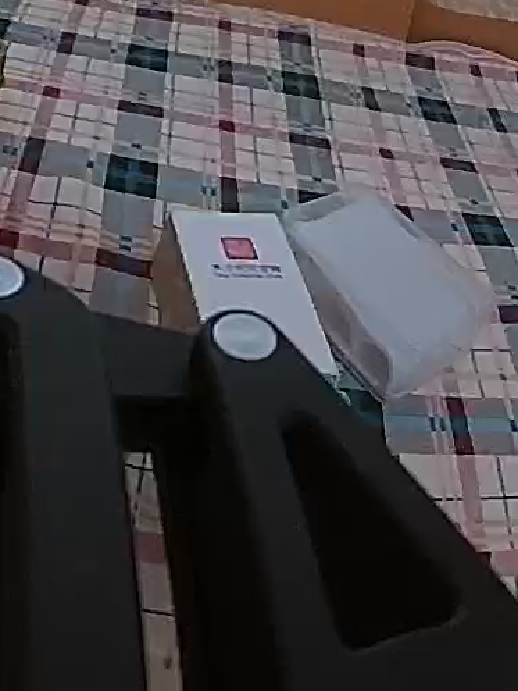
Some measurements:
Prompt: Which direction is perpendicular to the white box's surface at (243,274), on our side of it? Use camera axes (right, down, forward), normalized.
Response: x=0.35, y=-0.69, z=-0.64

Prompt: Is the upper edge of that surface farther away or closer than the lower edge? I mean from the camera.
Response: Farther away

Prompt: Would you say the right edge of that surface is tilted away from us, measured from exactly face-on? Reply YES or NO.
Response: YES

